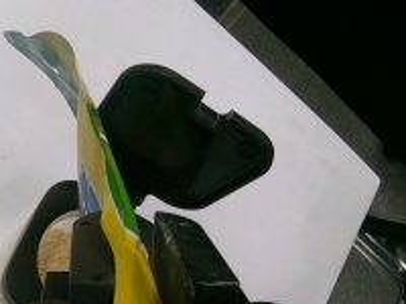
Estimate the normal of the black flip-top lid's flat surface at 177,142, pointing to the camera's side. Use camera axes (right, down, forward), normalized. [-0.21, 0.73, -0.65]
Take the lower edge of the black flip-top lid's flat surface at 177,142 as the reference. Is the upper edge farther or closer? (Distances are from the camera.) Closer
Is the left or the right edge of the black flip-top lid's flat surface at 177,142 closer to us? Right
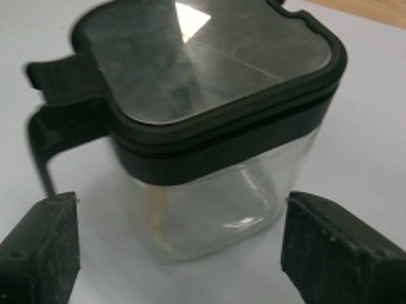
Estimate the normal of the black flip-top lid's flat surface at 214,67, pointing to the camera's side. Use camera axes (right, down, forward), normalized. [0.00, -0.63, -0.78]
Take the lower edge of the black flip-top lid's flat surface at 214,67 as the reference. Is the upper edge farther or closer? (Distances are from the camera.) Farther
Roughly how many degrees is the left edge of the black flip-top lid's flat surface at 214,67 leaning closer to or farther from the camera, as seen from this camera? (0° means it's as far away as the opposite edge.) Closer by 1°
